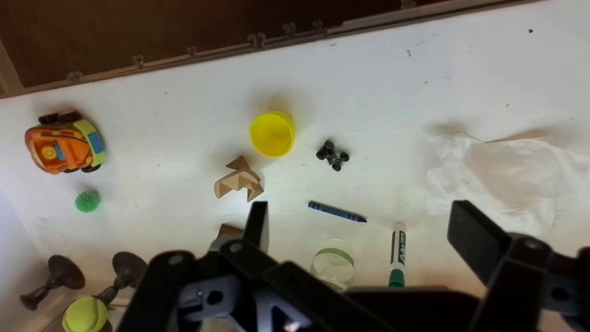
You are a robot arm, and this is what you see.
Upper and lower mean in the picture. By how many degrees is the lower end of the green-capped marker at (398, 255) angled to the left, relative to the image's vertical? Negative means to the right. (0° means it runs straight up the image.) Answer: 4
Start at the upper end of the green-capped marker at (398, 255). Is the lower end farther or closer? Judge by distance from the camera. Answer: Closer.
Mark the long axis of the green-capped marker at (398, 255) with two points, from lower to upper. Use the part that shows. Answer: (396, 288) and (400, 223)
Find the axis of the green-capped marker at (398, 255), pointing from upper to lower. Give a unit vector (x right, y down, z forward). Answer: x=-0.30, y=0.42, z=-0.86
